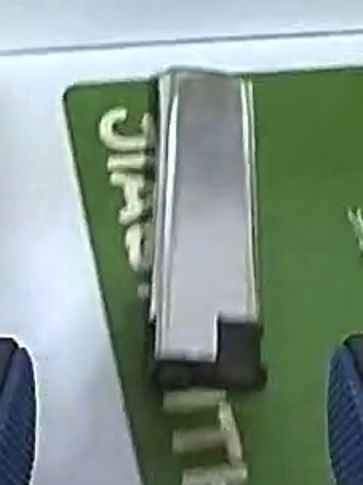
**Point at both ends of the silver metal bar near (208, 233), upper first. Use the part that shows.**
(211, 72) and (205, 394)

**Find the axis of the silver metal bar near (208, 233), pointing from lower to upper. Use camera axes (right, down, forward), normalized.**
x=0.03, y=-0.82, z=0.57

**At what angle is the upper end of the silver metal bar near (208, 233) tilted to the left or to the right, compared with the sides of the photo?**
Right by 1 degree

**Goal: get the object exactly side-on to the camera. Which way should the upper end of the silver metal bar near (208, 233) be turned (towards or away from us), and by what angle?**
Turn it towards us by 36 degrees

